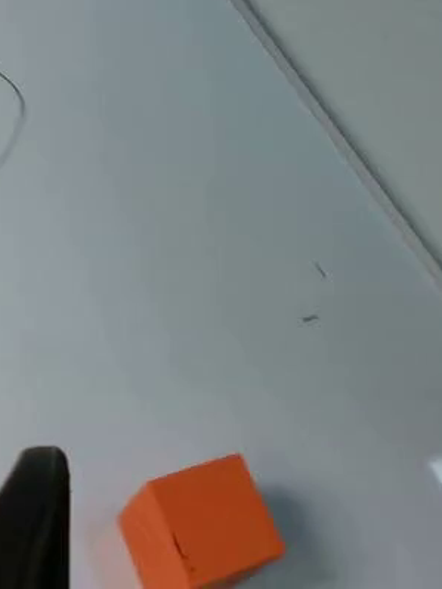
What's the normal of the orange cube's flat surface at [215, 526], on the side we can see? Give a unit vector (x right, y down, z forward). [0.36, -0.53, -0.77]
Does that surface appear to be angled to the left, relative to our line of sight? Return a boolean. false
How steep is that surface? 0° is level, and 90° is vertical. 1°
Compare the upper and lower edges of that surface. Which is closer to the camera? lower
